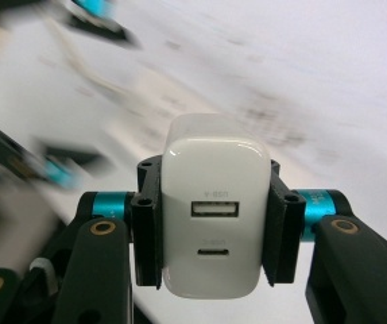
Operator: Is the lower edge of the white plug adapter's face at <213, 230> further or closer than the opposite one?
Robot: Further.
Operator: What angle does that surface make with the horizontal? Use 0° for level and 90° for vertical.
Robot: 31 degrees.
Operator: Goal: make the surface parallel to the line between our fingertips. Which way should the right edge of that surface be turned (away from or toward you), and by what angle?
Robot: Turn it away from me by 1 degree.
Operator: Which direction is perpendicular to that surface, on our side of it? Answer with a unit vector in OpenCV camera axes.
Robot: x=0.04, y=0.25, z=-0.97
